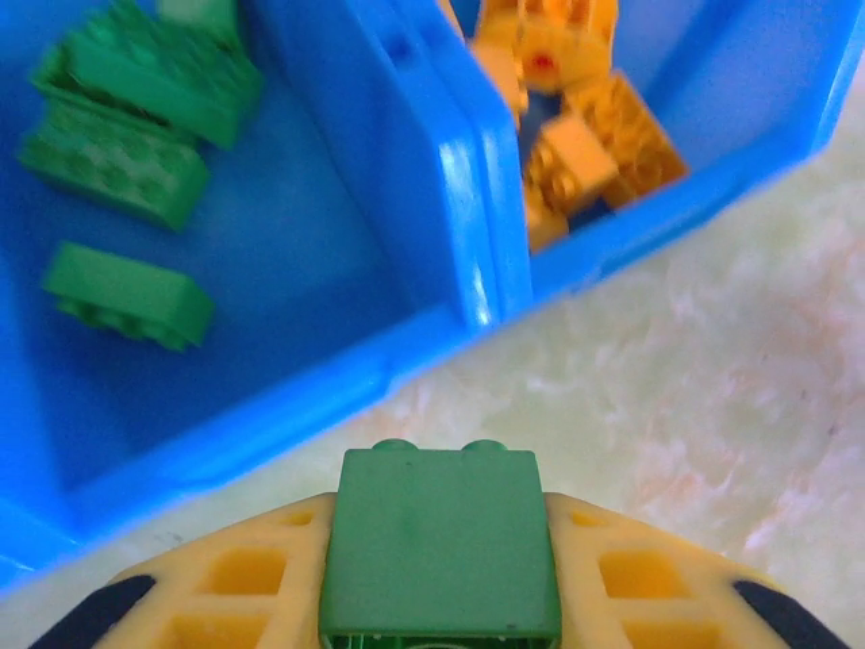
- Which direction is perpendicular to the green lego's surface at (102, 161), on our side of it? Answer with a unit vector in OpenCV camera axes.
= [0.09, -0.12, -0.99]
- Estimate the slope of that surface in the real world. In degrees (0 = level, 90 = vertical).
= 8°.
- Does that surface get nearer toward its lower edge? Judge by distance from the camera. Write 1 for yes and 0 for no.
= 1
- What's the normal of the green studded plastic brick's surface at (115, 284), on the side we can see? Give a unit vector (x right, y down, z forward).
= [0.13, -0.25, -0.96]
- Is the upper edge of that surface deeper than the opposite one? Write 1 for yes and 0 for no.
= 1
